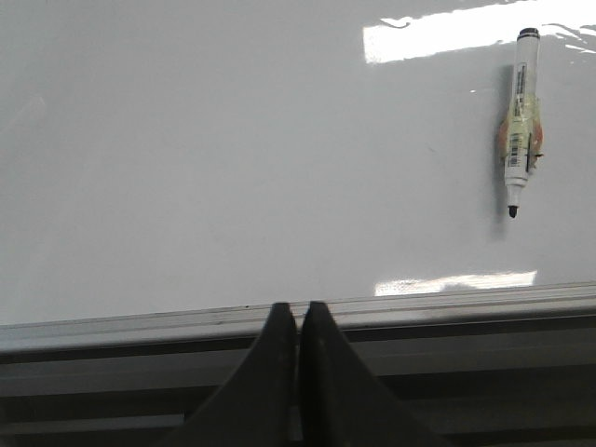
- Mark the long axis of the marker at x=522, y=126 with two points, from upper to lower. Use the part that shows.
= x=529, y=28 and x=515, y=217
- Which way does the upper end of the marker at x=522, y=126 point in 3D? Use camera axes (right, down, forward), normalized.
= (0.17, -0.97, 0.16)
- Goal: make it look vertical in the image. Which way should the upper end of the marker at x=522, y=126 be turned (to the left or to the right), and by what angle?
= turn it 4° left
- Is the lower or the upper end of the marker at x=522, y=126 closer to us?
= lower
